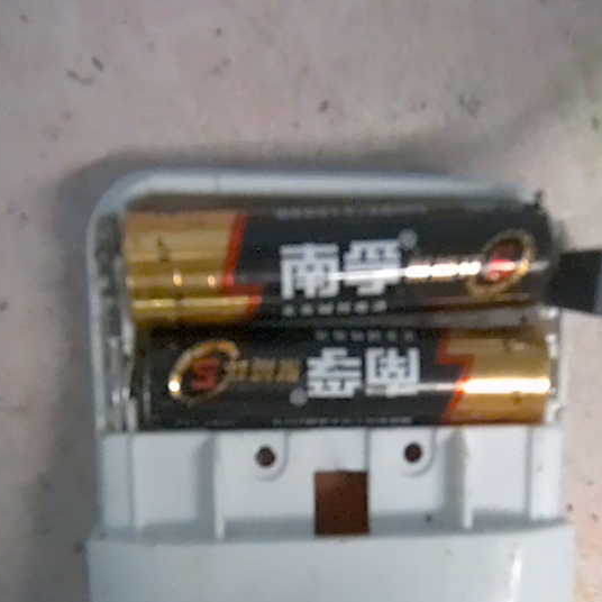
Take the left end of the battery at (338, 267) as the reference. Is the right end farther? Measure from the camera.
Yes
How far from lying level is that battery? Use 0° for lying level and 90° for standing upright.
8 degrees
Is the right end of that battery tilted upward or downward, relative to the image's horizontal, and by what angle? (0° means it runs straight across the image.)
Up by 2 degrees
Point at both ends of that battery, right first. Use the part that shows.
(555, 262) and (122, 274)
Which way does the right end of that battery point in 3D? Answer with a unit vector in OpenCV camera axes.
(1.00, -0.03, 0.09)
